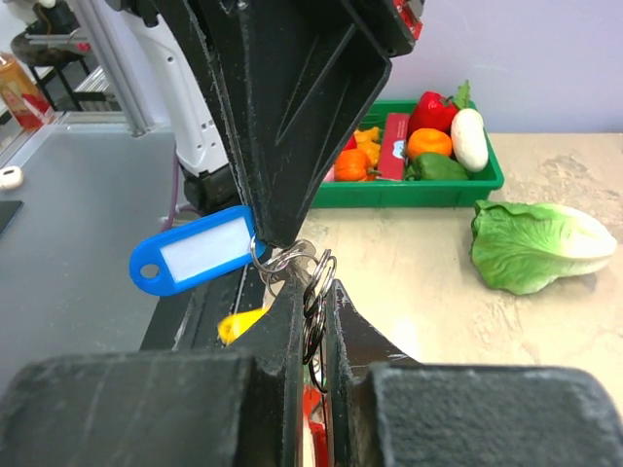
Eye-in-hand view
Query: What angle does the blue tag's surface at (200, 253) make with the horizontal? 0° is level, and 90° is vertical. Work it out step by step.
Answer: Normal (right, down, forward): [0.40, 0.31, -0.86]
Up: [-0.06, -0.65, -0.76]
Result: 65°
